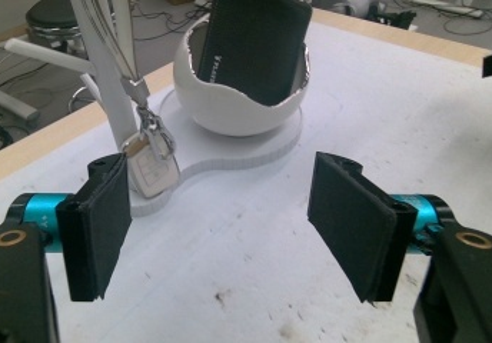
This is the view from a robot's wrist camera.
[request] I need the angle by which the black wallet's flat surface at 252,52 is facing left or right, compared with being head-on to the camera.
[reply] 19° right.
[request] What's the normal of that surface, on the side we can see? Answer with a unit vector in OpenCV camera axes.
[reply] x=0.30, y=0.27, z=-0.91
